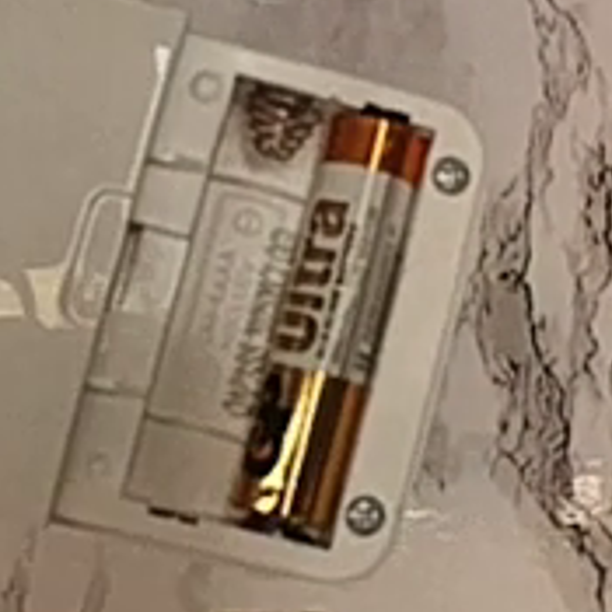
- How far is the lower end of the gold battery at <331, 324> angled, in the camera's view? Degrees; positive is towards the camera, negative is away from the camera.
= 7
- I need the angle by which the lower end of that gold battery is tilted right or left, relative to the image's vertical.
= left by 15 deg
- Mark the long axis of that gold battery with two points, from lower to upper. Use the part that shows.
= <274, 533> and <386, 114>
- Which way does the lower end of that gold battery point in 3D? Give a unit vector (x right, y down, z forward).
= (-0.26, 0.96, -0.12)
